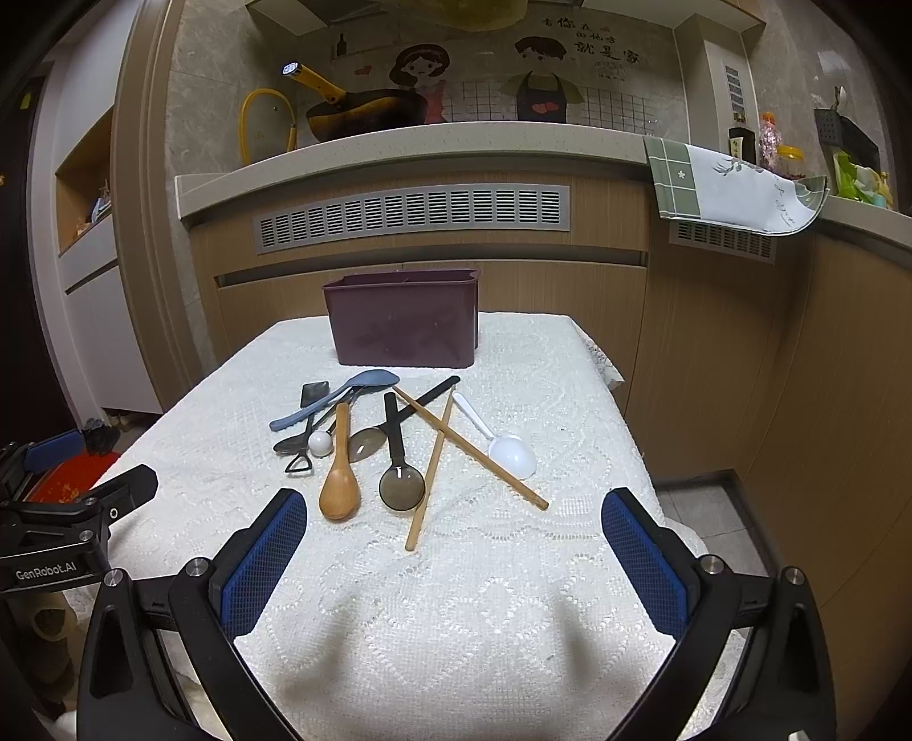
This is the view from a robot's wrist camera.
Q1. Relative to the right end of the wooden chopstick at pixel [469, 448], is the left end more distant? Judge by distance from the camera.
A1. yes

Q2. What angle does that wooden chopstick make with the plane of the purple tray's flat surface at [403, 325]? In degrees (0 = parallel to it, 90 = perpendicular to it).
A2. 44°

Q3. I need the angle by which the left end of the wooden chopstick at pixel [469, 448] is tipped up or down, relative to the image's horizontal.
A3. 38° up

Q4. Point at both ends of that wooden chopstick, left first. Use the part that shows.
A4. [392, 388] and [547, 507]

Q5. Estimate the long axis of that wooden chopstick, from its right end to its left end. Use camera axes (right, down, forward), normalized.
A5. x=-0.61, y=-0.34, z=0.72

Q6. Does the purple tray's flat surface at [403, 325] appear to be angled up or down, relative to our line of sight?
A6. down

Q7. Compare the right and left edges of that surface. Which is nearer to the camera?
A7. right

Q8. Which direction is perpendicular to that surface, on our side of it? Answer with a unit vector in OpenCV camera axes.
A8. x=-0.15, y=0.46, z=-0.88

